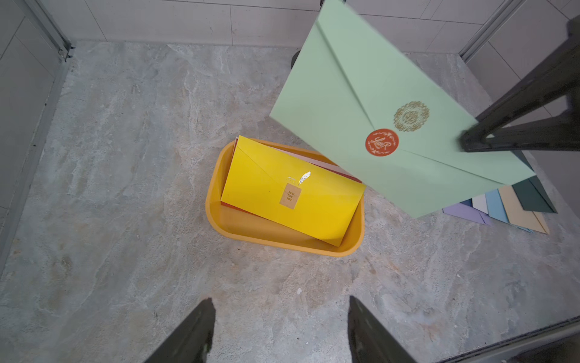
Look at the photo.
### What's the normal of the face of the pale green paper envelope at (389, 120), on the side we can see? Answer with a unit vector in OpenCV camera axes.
(-0.25, 0.67, -0.70)

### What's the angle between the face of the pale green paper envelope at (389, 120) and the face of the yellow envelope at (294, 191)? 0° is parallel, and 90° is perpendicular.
35°

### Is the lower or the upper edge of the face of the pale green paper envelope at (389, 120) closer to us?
The upper edge

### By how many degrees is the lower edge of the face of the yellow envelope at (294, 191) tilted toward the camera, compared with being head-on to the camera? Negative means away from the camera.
-14

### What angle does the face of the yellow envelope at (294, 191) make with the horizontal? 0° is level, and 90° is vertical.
39°

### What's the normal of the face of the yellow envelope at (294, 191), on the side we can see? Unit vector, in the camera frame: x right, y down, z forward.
(-0.02, 0.20, -0.98)

